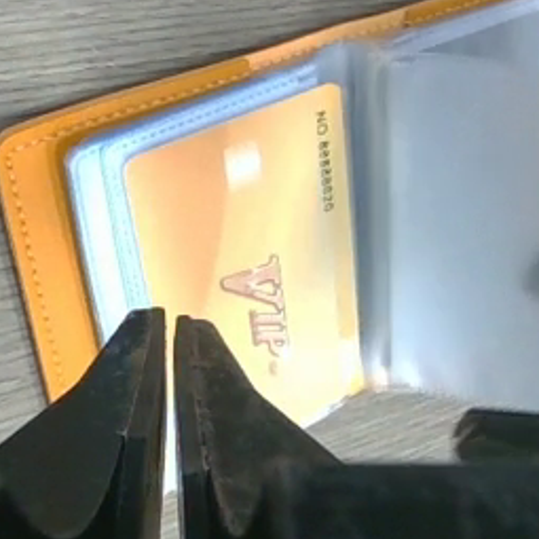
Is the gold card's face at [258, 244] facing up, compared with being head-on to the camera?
No.

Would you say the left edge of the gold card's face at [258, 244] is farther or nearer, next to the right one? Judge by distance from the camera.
Nearer.

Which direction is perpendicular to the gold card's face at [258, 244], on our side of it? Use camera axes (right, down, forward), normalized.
(0.57, 0.37, -0.73)

